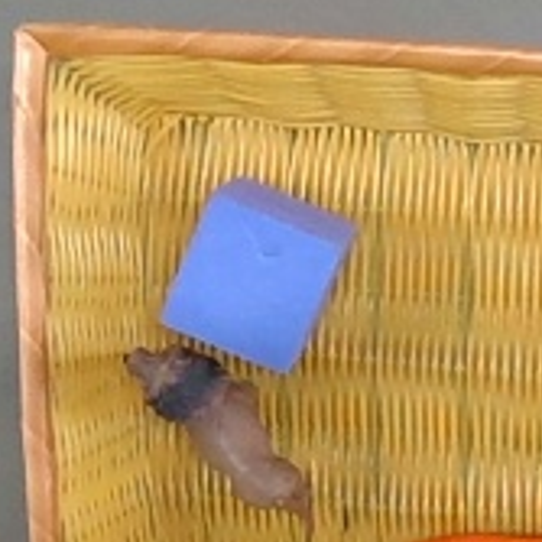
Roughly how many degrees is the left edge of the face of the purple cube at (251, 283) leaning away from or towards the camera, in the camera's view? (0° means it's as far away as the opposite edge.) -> Away by 11°
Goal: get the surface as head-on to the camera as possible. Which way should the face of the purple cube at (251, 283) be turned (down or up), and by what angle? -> Turn it up by 5°
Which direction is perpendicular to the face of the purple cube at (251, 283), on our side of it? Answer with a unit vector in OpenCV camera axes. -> x=-0.17, y=0.08, z=-0.98
